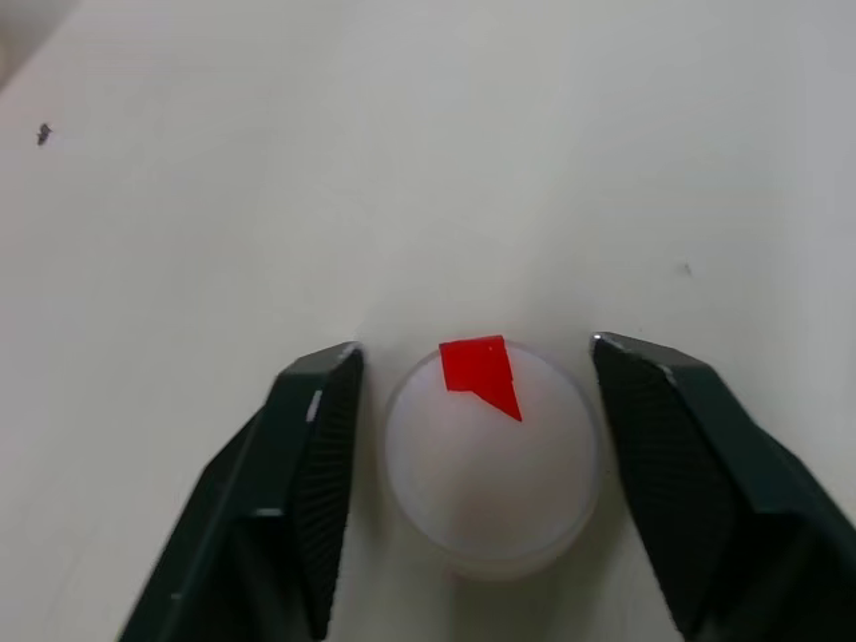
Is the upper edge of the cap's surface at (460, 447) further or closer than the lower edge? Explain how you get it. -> Normal (right, down, forward): (-0.03, -0.52, -0.86)
Result: further
